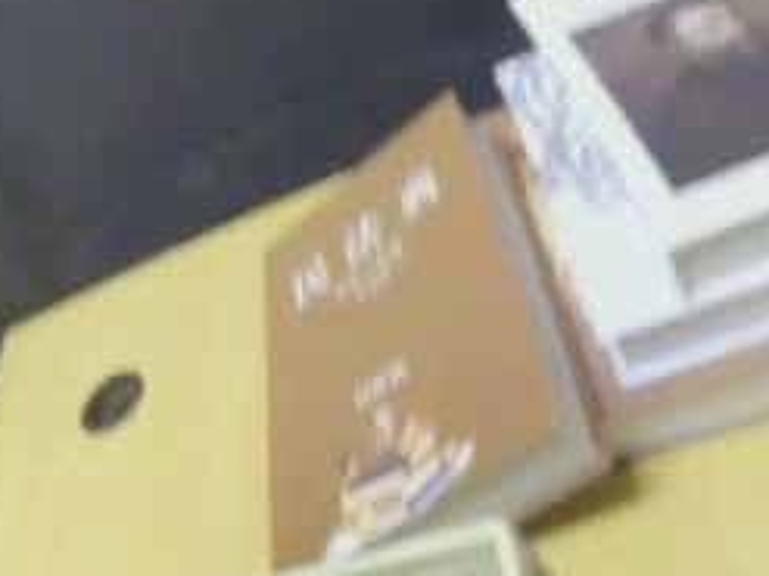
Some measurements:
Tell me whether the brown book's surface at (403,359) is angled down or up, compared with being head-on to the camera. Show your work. Normal (right, down, forward): (-0.67, -0.54, -0.51)
Result: up
